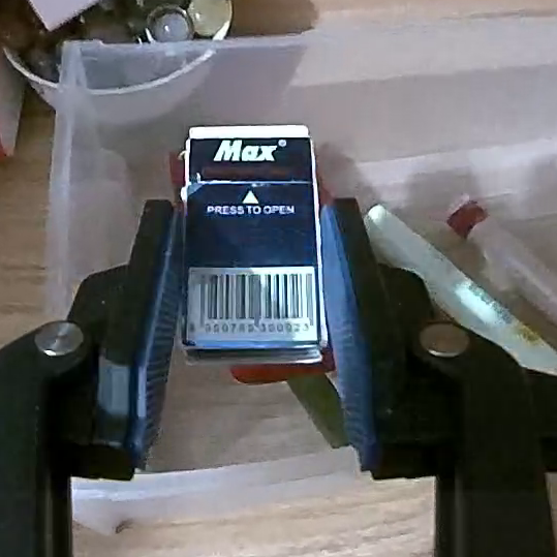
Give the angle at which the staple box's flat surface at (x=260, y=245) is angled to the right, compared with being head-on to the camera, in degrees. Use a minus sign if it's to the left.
1

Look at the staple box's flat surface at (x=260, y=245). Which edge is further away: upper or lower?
upper

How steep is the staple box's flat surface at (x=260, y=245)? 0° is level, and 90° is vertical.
12 deg

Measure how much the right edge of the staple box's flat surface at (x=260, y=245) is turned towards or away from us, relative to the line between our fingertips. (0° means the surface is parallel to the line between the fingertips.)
1 deg towards

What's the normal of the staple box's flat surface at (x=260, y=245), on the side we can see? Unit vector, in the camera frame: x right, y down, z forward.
[0.04, -0.32, -0.95]

